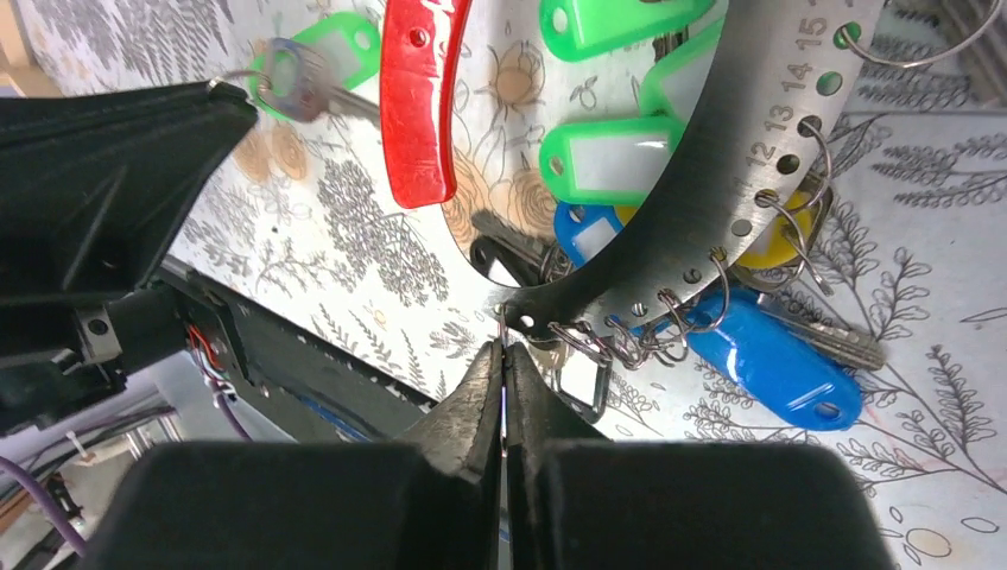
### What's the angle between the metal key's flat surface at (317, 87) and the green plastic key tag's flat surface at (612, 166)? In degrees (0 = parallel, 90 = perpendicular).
4 degrees

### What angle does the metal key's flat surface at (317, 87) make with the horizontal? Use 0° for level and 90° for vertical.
3 degrees

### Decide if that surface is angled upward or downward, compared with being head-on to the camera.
Downward

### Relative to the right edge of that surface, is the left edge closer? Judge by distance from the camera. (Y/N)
N

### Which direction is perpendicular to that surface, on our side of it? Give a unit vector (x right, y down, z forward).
(-0.59, 0.43, -0.68)

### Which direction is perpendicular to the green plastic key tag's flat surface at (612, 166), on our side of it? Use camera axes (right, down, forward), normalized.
(-0.61, 0.36, -0.71)

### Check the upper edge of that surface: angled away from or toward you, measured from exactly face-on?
Toward me

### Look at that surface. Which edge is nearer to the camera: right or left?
The right edge

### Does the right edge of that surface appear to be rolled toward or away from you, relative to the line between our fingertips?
Toward me

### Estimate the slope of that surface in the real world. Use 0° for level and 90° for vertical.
3 degrees

